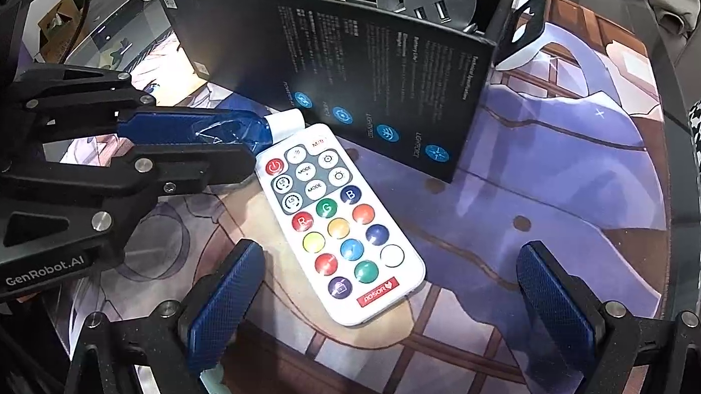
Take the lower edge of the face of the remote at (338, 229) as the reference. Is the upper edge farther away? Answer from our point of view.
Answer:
yes
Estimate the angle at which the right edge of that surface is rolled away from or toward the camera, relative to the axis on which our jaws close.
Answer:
toward by 1 degree
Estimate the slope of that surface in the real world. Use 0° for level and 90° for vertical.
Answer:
2 degrees
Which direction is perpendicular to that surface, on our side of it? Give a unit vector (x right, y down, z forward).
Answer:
[-0.14, -0.40, -0.91]
